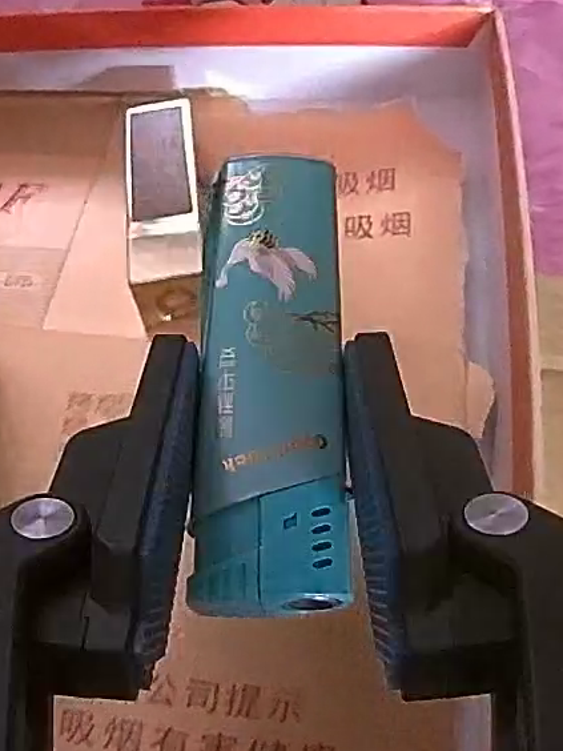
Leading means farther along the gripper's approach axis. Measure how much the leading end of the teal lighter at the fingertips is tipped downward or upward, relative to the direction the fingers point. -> 36 degrees up
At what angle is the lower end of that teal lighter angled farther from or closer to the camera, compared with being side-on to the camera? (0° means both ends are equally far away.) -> 24 degrees closer
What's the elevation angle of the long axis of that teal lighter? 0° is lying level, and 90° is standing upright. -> 3 degrees
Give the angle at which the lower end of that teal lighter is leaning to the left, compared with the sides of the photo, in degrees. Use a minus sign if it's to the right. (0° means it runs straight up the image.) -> 1
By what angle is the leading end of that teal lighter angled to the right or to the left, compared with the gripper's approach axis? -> 1 degree right
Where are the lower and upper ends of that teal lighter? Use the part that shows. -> <268, 619> and <274, 154>
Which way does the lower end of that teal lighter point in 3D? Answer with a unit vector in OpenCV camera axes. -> (-0.01, 0.92, -0.39)
